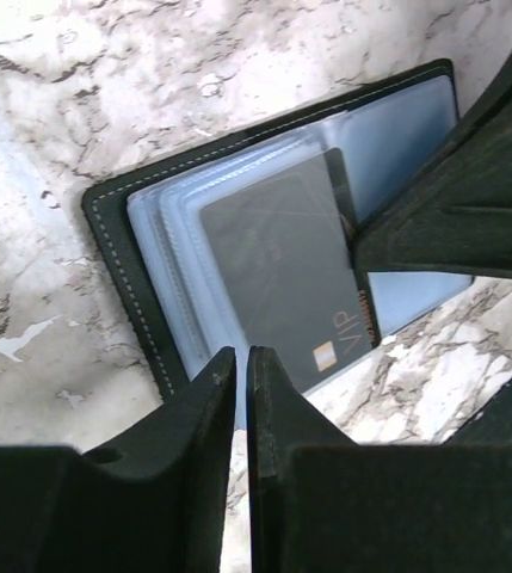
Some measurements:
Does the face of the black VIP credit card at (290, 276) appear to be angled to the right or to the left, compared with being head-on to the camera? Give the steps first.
Normal (right, down, forward): (0.49, 0.22, -0.85)
Result: right

